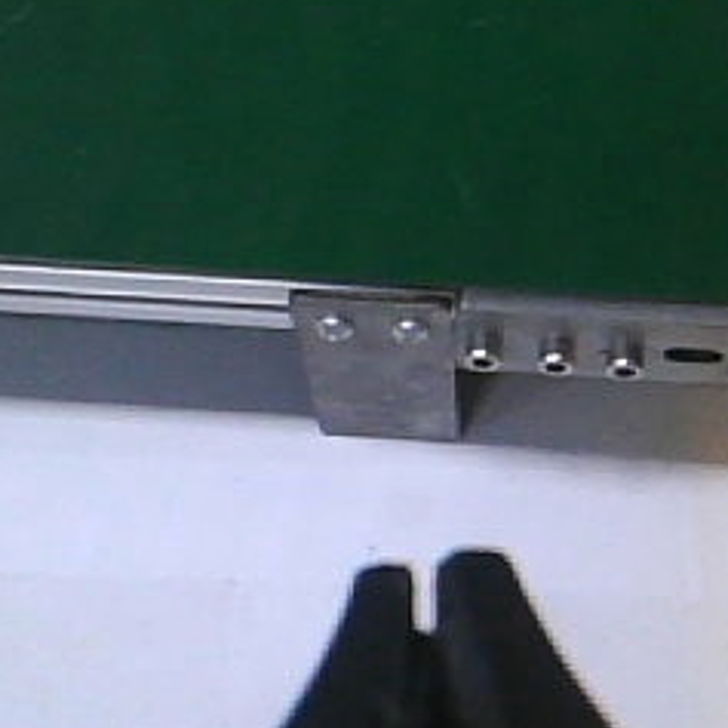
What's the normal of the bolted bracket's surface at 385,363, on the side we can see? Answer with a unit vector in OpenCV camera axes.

x=-0.12, y=0.90, z=-0.43

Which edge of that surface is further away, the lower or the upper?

The lower edge

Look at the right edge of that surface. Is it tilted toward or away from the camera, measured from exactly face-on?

Toward the camera

